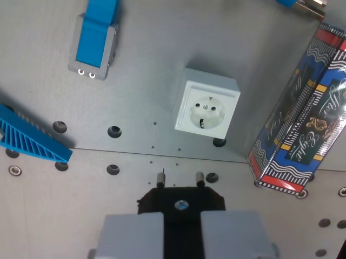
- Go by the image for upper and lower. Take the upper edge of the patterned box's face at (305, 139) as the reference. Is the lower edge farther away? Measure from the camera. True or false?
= true
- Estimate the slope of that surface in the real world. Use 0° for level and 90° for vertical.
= 1 degree
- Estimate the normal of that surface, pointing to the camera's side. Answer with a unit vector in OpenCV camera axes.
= [0.00, 0.45, -0.89]
